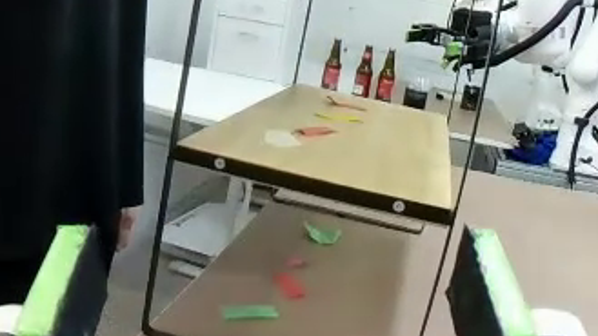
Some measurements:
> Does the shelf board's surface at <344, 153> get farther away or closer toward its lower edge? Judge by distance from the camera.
closer
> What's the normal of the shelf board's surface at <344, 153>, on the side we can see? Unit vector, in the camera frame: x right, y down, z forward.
[0.20, -0.94, -0.28]
